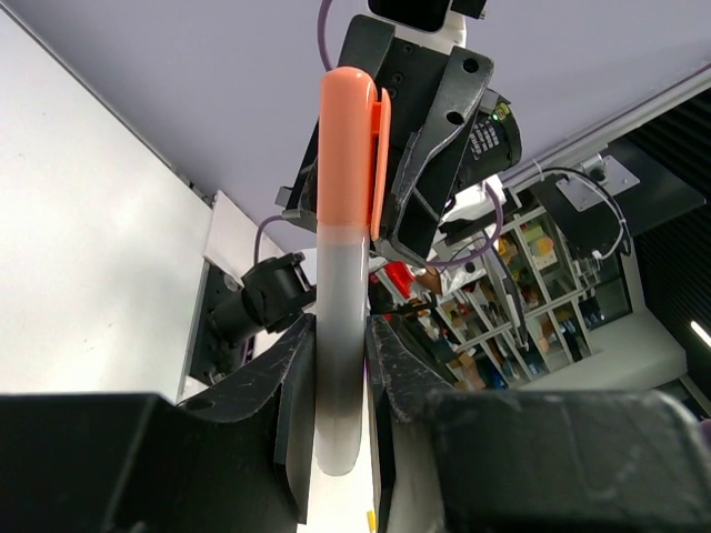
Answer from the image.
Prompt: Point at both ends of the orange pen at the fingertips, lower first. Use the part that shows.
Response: column 335, row 474 and column 355, row 67

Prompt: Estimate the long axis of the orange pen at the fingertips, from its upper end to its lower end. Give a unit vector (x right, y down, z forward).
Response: [-0.06, 0.97, 0.25]

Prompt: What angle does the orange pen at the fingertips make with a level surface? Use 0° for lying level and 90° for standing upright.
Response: 34°

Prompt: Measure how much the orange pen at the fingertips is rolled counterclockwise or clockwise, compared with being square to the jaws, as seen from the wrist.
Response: Clockwise by 5°

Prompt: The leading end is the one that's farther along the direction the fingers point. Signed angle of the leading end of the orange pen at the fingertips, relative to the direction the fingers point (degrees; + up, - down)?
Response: 54

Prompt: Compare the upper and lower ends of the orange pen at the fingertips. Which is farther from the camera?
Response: The lower end

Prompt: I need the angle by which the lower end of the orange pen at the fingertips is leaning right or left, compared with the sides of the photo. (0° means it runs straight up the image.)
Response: Left by 3°

